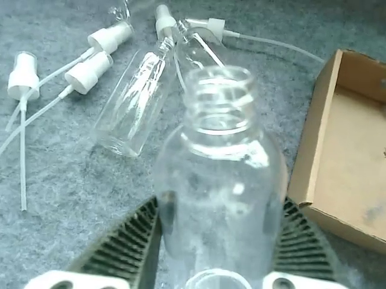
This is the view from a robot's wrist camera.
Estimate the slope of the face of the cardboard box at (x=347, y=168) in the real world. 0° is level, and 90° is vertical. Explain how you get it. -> Normal (right, down, forward): (0.09, -0.38, -0.92)
Up: (0.08, -0.39, -0.92)
Result: 1°
